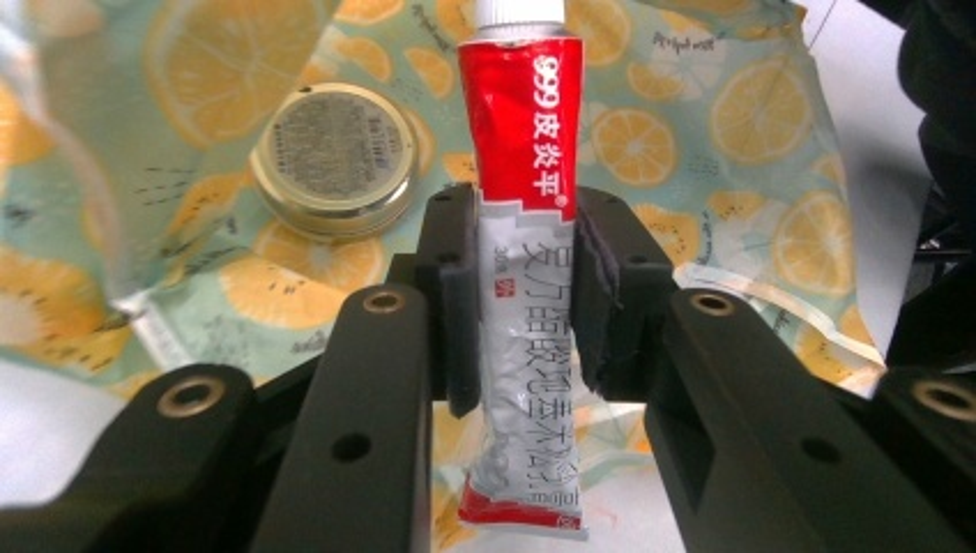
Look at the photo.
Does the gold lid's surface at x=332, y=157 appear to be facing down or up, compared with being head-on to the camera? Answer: up
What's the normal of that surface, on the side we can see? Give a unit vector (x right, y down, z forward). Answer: (0.21, -0.35, -0.91)
